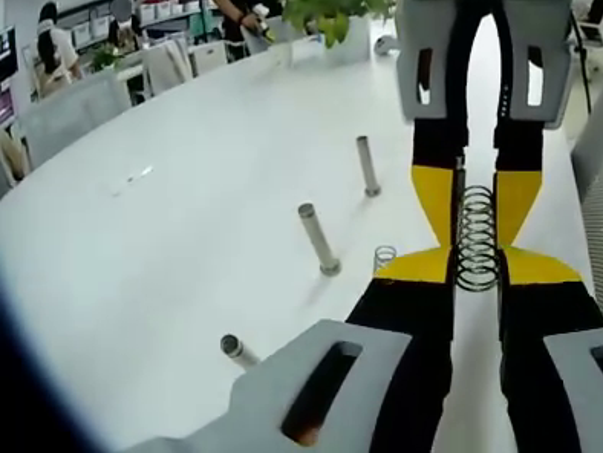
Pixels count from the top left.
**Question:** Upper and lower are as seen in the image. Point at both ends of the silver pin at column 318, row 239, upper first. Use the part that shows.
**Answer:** column 303, row 203 and column 334, row 275

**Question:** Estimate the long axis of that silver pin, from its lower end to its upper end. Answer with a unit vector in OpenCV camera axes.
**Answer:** (-0.30, -0.72, -0.62)

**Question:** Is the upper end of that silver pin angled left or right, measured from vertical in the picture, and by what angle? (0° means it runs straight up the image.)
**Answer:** Left by 24 degrees.

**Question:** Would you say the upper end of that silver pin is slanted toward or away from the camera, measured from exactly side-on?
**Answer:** Toward.

